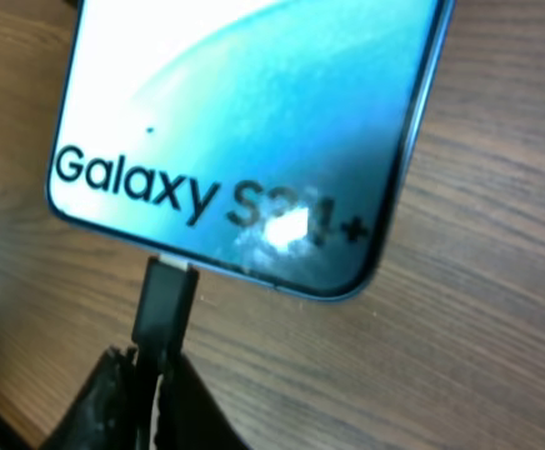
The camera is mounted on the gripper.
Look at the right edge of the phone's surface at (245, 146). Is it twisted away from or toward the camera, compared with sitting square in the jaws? toward the camera
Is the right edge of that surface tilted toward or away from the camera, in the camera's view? toward the camera
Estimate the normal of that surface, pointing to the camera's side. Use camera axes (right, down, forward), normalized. [-0.16, 0.00, -0.99]
